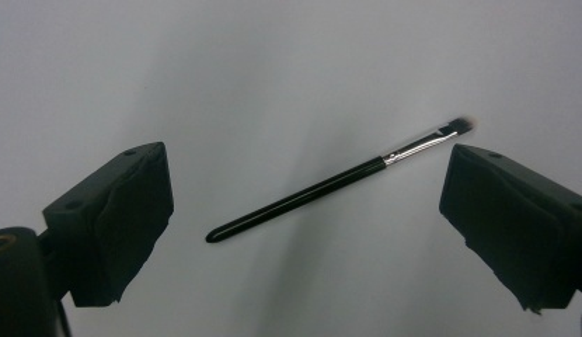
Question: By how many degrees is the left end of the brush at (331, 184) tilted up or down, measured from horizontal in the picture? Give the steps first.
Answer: Ends: left (205, 240); right (471, 123)
Result: down by 24°

